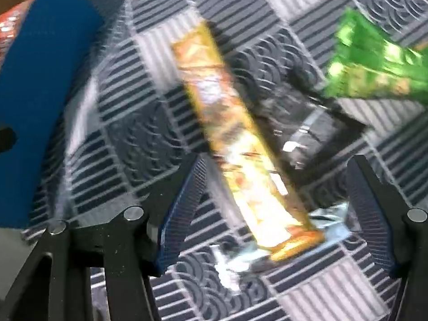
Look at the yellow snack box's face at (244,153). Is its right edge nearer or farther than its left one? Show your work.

Normal (right, down, forward): [-0.50, -0.05, -0.86]
Result: nearer

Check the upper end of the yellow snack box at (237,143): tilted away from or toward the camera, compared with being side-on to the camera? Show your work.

Ends: upper (183,28); lower (299,254)
Axis, lower to upper (right, down, forward): [-0.40, -0.87, 0.29]
Result: away

